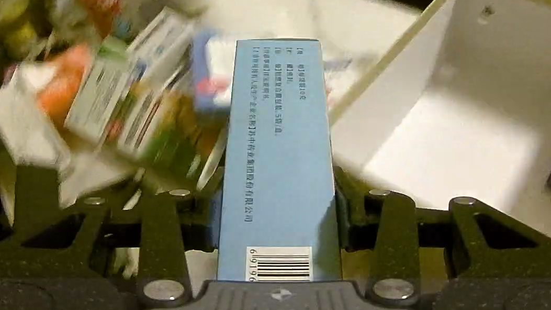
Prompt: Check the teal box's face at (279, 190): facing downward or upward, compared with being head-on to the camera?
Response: Upward.

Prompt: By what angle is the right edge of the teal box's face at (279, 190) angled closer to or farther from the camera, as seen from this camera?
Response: 0 degrees.

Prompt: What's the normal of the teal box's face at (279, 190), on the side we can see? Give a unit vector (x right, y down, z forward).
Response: x=0.00, y=-0.49, z=-0.87

